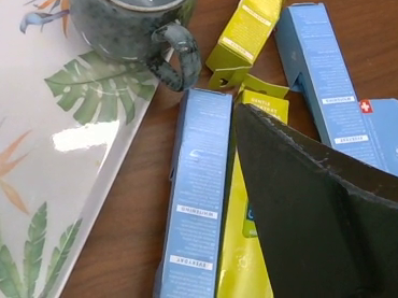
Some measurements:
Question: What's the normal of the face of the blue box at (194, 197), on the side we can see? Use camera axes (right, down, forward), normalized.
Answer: (0.21, -0.22, -0.95)

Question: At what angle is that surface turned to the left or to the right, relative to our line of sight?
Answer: Right by 12°

